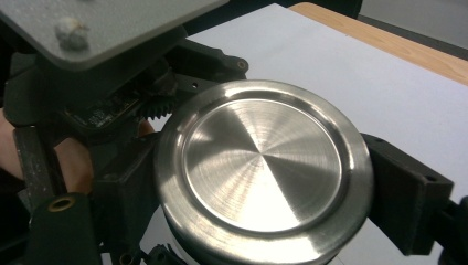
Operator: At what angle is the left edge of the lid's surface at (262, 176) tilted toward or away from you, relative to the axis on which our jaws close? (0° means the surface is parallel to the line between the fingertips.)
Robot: 1 degree toward
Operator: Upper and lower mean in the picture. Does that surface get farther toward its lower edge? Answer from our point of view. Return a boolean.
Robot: False
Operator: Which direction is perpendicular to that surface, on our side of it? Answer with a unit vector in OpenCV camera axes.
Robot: [0.04, -0.55, -0.84]
